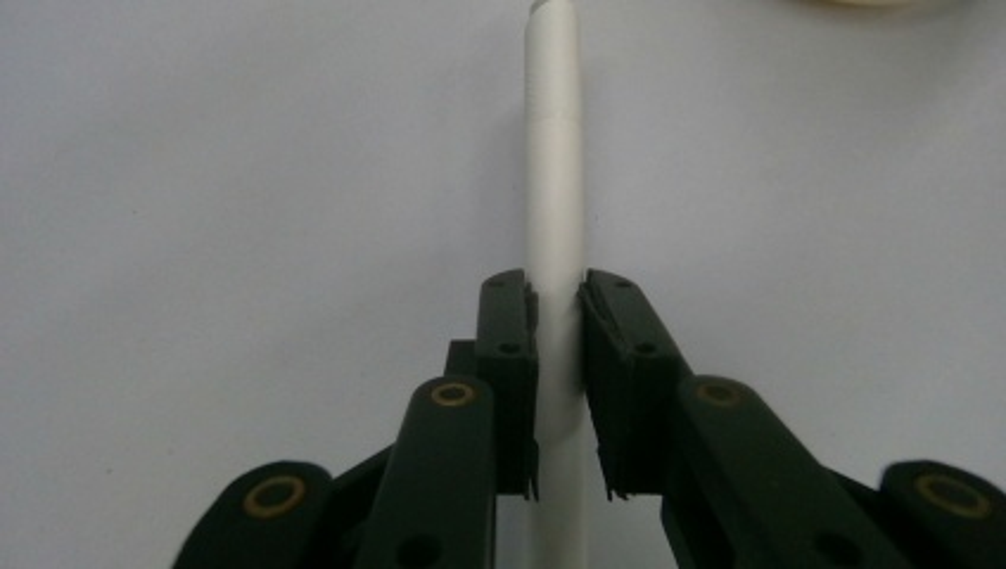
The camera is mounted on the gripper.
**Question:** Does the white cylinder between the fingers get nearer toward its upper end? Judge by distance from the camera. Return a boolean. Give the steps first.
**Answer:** Ends: upper (547, 0); lower (566, 568)
Axis, lower to upper (right, down, forward): [-0.02, -0.99, 0.15]
Result: False

